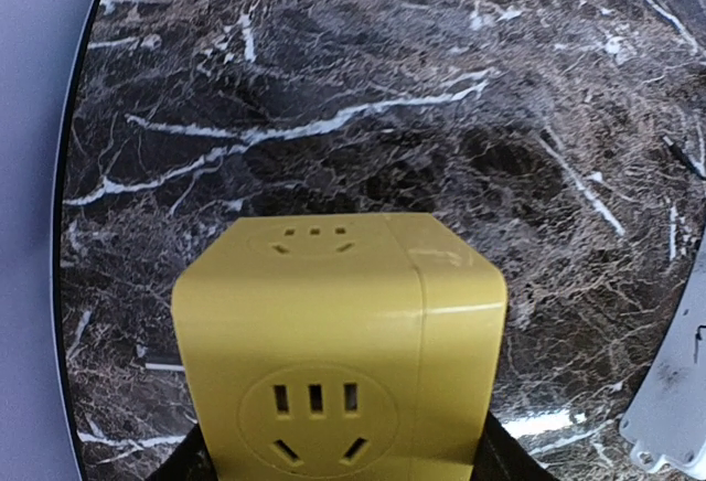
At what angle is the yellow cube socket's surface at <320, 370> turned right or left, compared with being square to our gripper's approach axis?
right by 3°
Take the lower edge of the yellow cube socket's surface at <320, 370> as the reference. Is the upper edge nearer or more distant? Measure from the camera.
nearer
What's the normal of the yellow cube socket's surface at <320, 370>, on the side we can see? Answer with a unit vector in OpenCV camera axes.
(0.07, 0.24, -0.97)
